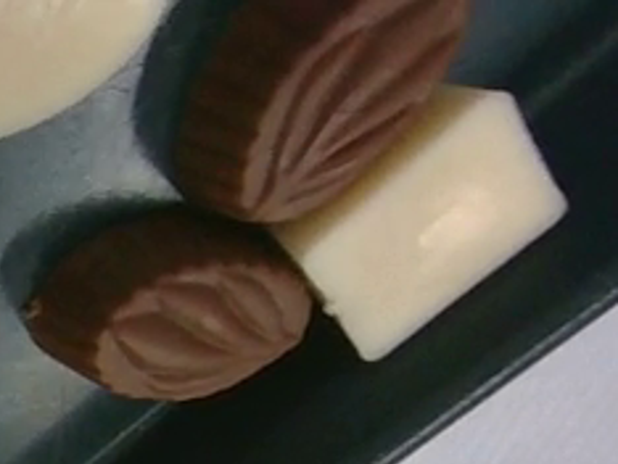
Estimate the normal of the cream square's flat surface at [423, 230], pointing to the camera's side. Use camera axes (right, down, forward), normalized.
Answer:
[0.57, 0.43, -0.70]
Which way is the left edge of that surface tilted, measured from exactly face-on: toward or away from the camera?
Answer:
toward
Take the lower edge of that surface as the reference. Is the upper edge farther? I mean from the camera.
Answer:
no
